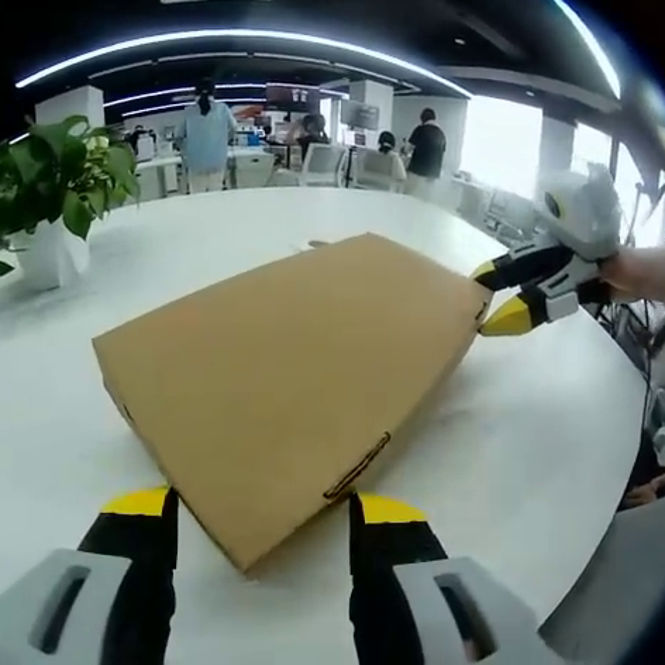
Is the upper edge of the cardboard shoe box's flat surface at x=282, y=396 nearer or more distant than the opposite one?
more distant

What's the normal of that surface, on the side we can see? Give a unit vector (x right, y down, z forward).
[0.18, -0.76, -0.63]

